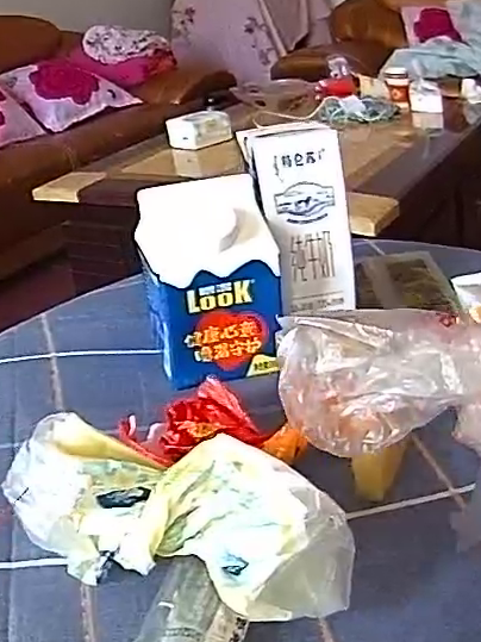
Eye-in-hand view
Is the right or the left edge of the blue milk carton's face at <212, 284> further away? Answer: Right.
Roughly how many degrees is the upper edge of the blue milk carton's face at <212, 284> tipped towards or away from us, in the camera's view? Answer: Towards by 20°.
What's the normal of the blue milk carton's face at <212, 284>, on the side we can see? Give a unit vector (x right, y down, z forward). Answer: (0.30, 0.38, -0.87)
